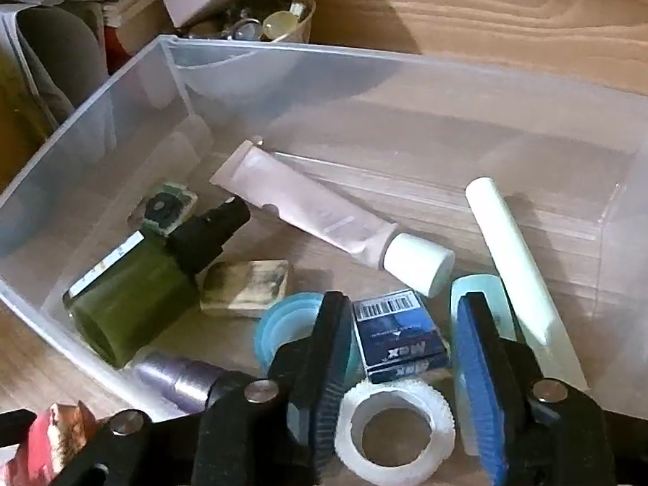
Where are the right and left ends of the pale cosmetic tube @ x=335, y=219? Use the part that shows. x=449, y=280 and x=222, y=156
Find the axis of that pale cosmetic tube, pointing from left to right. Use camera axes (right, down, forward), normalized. x=0.70, y=0.41, z=-0.58
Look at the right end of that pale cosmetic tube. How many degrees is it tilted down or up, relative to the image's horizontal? 29 degrees down
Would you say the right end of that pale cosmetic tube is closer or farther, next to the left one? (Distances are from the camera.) Closer
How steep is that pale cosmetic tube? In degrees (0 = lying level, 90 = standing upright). 5 degrees
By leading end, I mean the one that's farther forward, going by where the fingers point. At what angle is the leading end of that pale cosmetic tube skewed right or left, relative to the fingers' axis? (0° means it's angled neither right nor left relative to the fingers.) 54 degrees left
